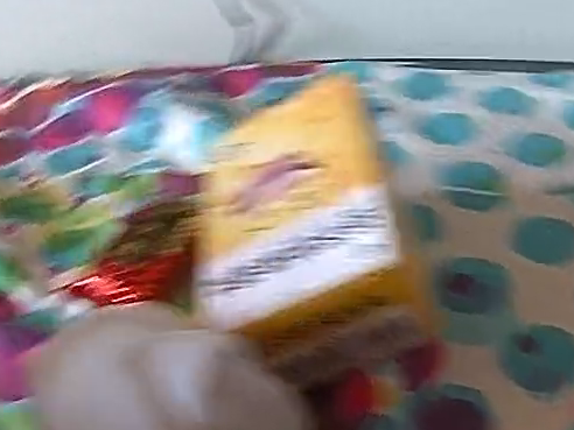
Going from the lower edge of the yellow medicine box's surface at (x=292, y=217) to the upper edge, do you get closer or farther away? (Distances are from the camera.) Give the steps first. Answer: Normal (right, down, forward): x=-0.52, y=-0.64, z=-0.57
Result: farther away
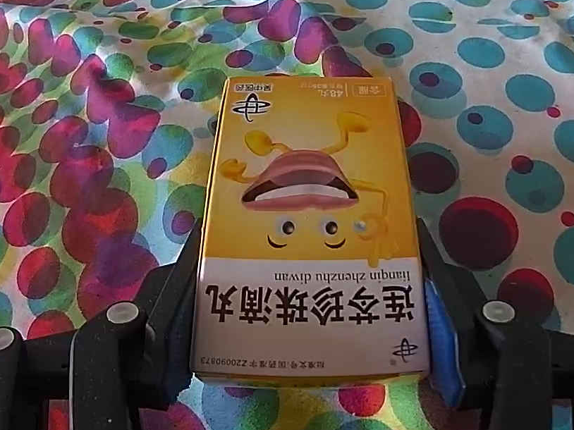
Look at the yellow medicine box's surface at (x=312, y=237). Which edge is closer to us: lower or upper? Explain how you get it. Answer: Normal (right, down, forward): x=-0.04, y=-0.43, z=-0.90
Result: the lower edge
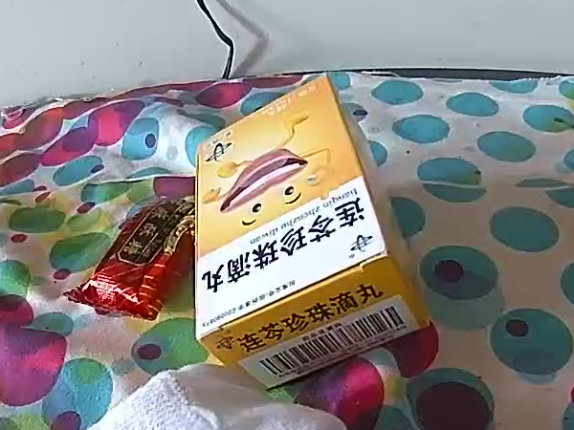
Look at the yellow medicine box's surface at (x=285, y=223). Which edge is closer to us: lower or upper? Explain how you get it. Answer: Normal (right, down, forward): x=-0.51, y=-0.63, z=-0.59
Result: the lower edge
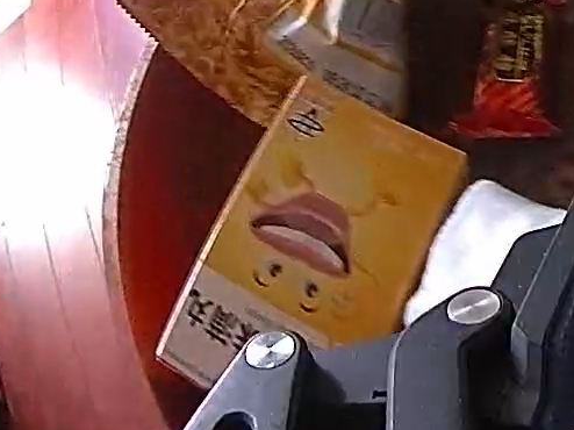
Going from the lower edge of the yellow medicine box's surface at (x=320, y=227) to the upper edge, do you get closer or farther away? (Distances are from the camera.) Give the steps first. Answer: Normal (right, down, forward): x=-0.26, y=-0.37, z=-0.89
Result: farther away
